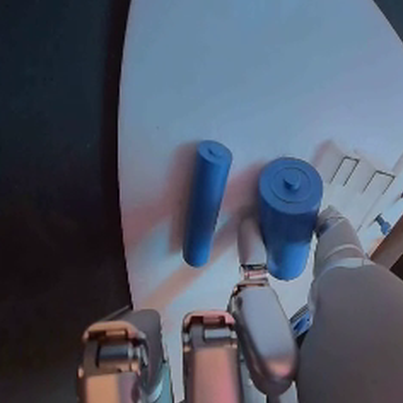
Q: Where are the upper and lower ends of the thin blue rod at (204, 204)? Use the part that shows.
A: (218, 142) and (192, 266)
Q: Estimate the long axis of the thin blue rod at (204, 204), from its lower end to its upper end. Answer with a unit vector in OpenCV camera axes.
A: (0.18, -0.77, -0.61)
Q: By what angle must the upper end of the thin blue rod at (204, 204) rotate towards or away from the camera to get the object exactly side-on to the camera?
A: Turn it away from the camera by 40°.
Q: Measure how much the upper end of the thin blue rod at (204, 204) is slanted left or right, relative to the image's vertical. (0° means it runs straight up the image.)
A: Right by 12°.
